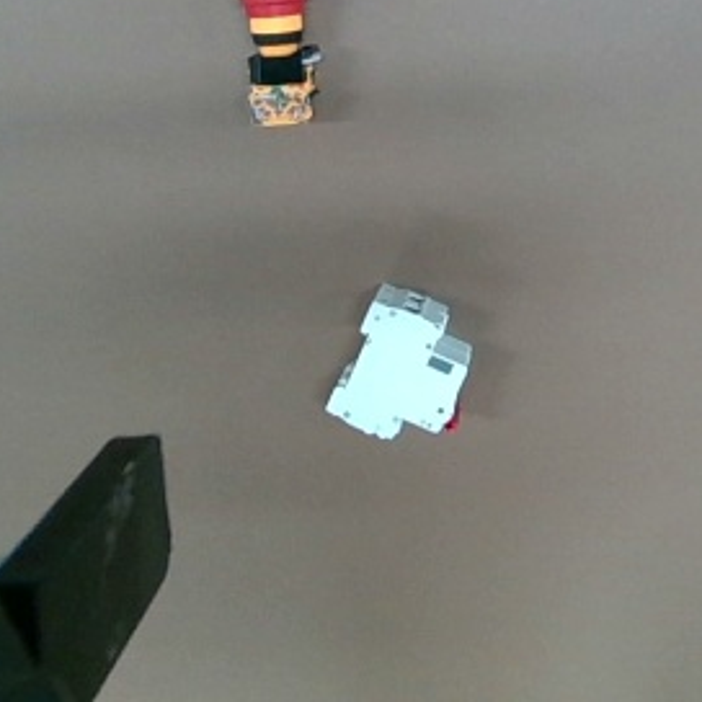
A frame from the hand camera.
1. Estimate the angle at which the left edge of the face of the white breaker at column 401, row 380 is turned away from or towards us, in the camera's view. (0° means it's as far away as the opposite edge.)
8 degrees away.
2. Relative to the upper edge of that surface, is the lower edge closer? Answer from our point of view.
Nope.
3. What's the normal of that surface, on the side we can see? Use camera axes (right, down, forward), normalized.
[-0.18, 0.33, -0.93]
